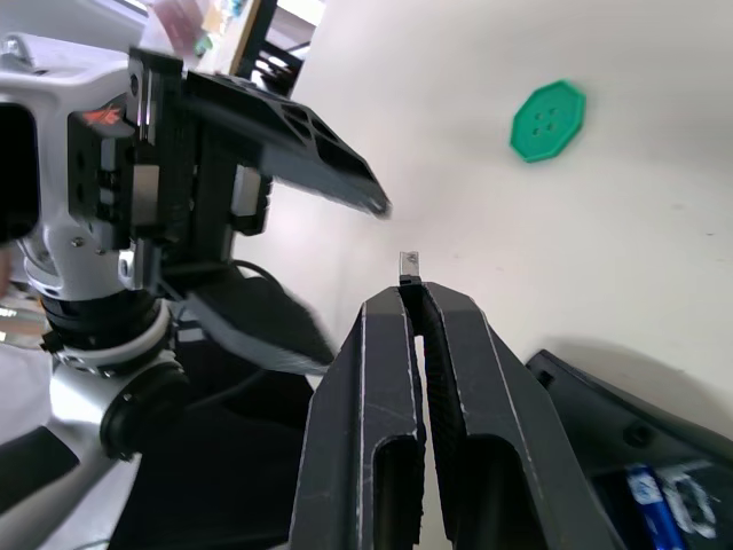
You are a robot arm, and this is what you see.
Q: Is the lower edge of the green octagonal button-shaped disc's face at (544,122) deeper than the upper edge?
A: No.
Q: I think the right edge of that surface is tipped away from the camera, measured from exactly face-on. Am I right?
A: No.
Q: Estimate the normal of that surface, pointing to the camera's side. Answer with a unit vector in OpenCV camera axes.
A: [-0.79, -0.21, -0.58]
